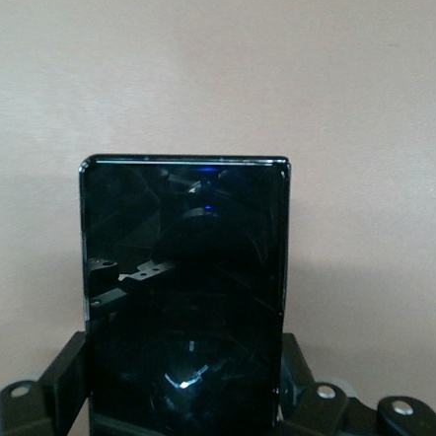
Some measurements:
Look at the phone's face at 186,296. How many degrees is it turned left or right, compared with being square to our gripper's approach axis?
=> 1 deg left.
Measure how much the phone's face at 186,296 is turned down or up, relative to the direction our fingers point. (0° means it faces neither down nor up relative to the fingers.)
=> 2 deg down.
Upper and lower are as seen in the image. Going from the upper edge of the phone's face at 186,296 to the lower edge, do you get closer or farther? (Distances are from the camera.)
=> Farther.
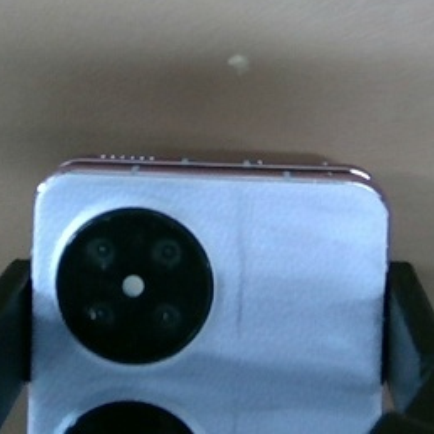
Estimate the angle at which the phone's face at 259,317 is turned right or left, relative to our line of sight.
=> 4 deg right.
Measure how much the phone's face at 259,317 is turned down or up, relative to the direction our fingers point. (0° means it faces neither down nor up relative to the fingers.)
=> 5 deg up.
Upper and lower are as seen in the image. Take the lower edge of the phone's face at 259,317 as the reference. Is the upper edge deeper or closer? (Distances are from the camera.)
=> Closer.
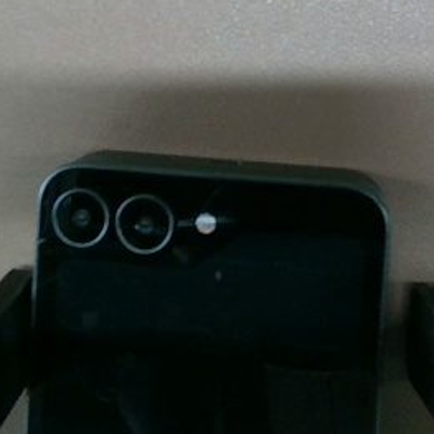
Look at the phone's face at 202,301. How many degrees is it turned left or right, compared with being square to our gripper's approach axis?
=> 4 deg left.
